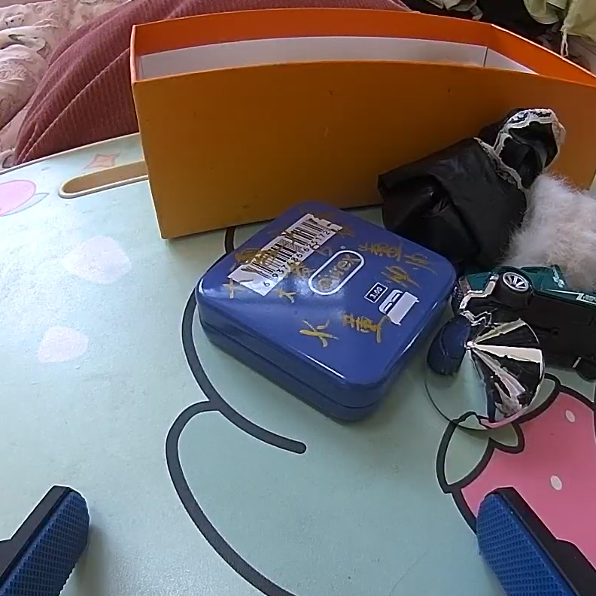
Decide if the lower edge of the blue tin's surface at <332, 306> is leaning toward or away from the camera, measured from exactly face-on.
toward
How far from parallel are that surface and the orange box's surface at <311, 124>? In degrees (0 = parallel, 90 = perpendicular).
90°
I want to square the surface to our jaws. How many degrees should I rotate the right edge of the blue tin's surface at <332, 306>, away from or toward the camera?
turn it away from the camera by 1°
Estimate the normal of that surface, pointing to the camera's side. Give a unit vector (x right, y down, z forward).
(0.02, -0.69, -0.73)
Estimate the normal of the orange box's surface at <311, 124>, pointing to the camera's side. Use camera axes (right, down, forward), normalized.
(0.28, 0.70, -0.66)
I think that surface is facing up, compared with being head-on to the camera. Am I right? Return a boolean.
false
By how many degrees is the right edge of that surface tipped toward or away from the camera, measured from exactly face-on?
away by 20°
